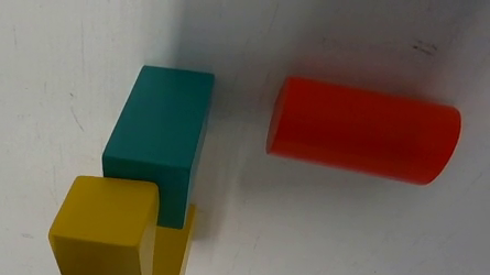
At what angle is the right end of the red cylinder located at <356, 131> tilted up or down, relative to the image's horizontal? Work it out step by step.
Ends: right <453, 152>; left <272, 112>
Result: 12 deg down
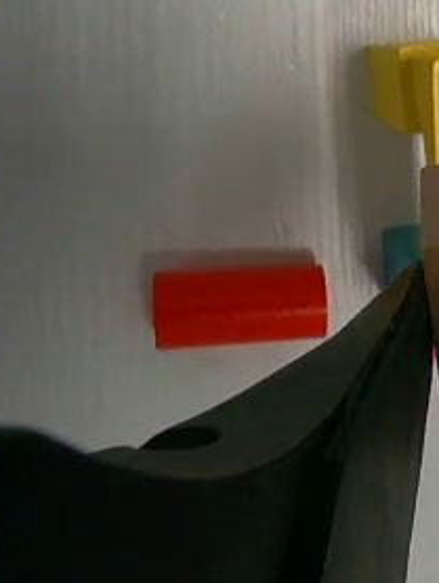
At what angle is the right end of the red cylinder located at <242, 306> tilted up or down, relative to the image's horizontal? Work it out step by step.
Ends: right <327, 297>; left <153, 315>
Result: 6 deg up
